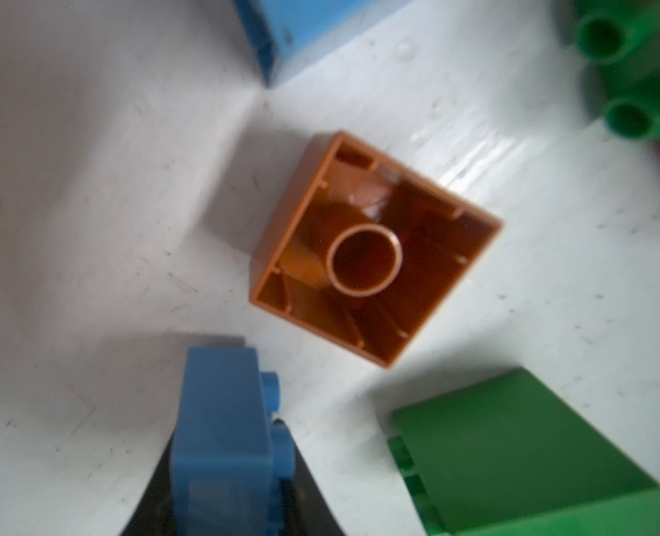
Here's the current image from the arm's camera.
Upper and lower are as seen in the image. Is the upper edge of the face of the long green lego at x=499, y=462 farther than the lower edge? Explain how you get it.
Normal (right, down, forward): [-0.36, -0.80, -0.48]
Result: yes
